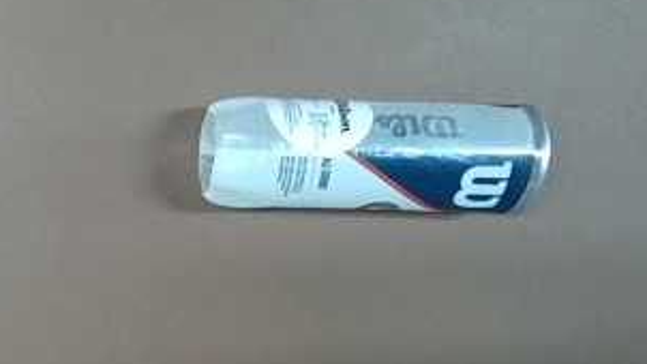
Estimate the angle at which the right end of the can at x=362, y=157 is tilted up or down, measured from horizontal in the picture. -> 0°
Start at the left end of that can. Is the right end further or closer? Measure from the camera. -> Further
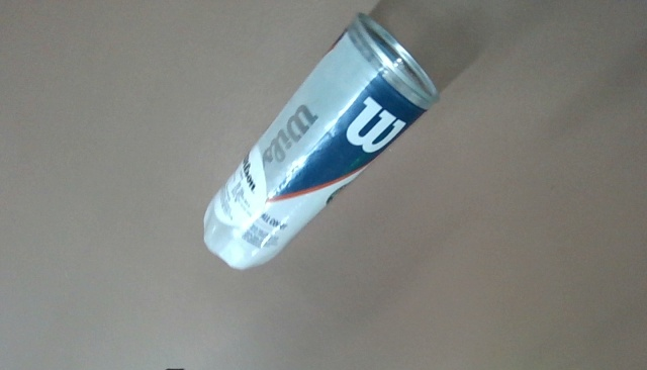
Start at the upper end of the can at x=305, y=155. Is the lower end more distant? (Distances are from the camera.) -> Yes
